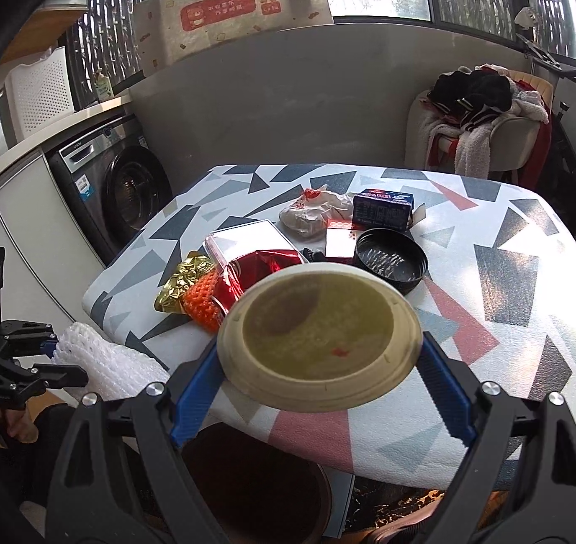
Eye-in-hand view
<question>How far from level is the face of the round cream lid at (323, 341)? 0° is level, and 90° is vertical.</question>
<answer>40 degrees</answer>
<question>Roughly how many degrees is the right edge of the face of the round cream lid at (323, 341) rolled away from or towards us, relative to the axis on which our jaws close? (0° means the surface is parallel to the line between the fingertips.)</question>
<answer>2 degrees away</answer>
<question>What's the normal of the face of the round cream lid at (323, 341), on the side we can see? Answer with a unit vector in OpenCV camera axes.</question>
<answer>x=-0.09, y=-0.12, z=-0.99</answer>
